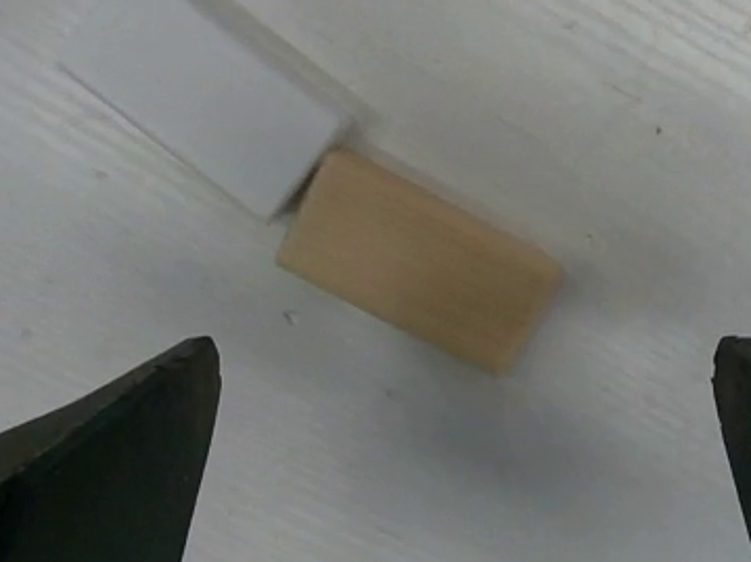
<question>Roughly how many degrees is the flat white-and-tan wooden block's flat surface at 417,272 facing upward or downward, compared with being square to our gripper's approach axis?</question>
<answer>38 degrees up.</answer>
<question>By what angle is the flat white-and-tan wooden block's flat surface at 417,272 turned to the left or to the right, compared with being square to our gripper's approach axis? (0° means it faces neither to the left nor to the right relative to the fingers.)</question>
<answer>1 degree left.</answer>
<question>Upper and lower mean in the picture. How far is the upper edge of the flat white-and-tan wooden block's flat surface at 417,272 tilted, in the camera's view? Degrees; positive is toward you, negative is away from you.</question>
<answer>14</answer>
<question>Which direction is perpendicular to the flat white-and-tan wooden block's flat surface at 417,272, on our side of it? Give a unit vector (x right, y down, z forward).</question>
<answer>[-0.13, 0.26, -0.96]</answer>
